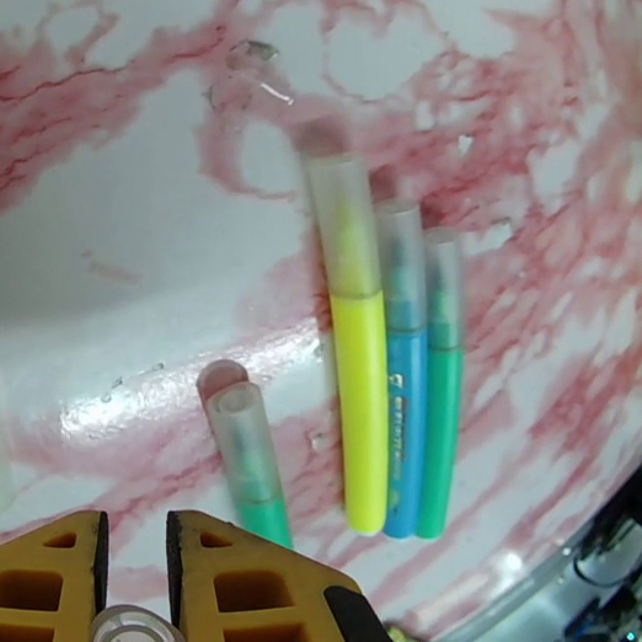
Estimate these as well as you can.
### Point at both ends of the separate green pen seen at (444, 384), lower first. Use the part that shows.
(429, 538) and (439, 228)

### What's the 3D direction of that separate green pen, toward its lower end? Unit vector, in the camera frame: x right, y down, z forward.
(0.13, 0.89, 0.43)

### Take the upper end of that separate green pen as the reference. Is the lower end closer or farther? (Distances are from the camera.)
farther

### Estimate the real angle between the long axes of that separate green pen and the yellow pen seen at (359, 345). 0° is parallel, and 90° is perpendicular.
1°

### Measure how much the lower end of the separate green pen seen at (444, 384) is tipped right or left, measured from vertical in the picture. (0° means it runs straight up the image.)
2° left

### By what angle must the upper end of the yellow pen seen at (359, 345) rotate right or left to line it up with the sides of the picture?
turn it 5° right

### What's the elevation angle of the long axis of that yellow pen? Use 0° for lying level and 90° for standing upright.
2°

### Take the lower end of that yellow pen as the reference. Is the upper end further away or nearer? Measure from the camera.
nearer

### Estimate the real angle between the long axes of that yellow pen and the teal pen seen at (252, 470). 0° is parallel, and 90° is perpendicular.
4°

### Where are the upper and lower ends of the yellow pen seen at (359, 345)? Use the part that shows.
(332, 154) and (364, 534)

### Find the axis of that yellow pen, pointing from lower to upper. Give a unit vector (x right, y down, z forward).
(-0.13, -0.88, -0.45)

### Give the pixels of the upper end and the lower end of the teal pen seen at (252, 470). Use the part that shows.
(229, 385) and (272, 553)

